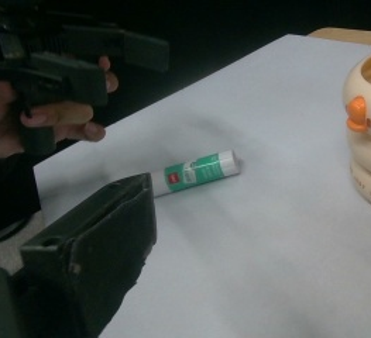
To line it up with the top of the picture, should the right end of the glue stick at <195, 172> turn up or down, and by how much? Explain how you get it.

Ends: right <236, 160>; left <150, 185>
Result: Turn it 16 deg down.

